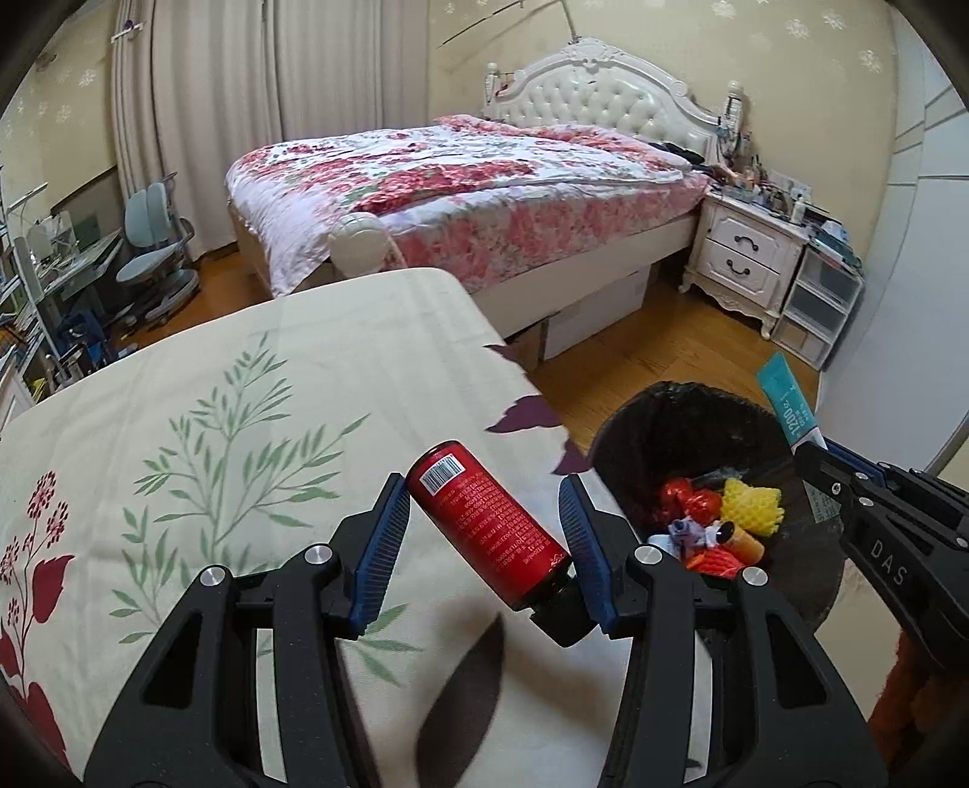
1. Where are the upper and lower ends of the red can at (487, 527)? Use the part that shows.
(427, 452) and (550, 600)
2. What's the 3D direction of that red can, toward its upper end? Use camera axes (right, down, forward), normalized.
x=-0.62, y=-0.67, z=0.41
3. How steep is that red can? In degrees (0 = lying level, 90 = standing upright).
10°
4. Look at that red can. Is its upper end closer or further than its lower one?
further
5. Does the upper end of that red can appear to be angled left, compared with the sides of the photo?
yep
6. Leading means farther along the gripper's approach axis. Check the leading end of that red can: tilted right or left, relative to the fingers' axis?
left
